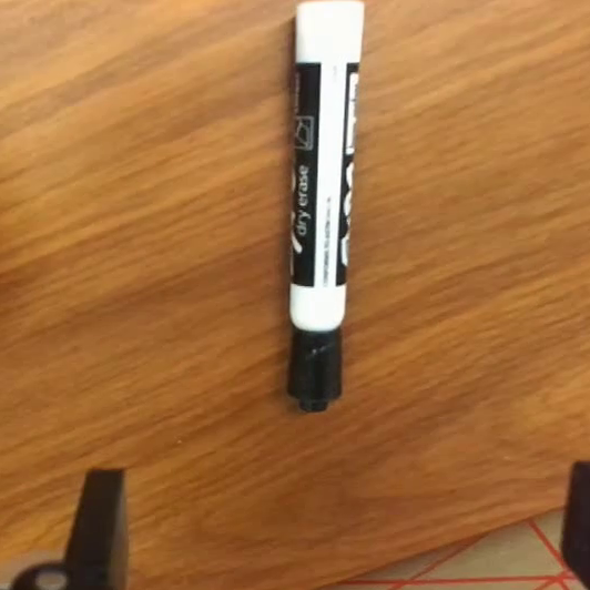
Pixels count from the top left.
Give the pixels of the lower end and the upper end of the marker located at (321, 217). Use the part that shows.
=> (314, 412) and (329, 0)
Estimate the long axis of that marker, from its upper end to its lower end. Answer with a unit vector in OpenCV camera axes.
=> x=-0.02, y=0.97, z=0.23
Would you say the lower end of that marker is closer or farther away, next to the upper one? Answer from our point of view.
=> farther away
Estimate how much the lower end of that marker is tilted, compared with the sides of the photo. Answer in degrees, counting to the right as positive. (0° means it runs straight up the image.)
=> -2
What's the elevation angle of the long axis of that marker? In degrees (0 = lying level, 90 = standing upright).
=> 0 degrees
